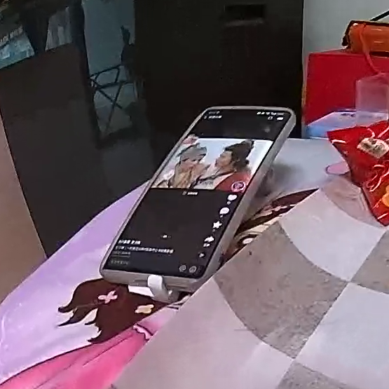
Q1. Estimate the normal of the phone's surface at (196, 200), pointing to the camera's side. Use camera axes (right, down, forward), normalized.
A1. x=-0.29, y=-0.69, z=-0.66

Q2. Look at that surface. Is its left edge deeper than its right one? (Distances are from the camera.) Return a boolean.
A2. True

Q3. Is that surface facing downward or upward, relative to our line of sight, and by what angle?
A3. Up by 46 degrees.

